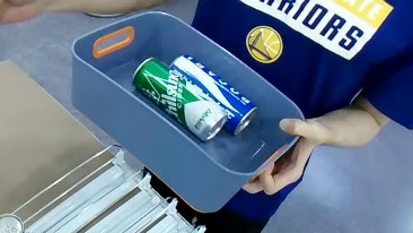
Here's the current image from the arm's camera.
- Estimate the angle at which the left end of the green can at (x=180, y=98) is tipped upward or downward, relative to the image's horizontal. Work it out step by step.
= Ends: left (x=139, y=66); right (x=220, y=130)
Result: 38° up
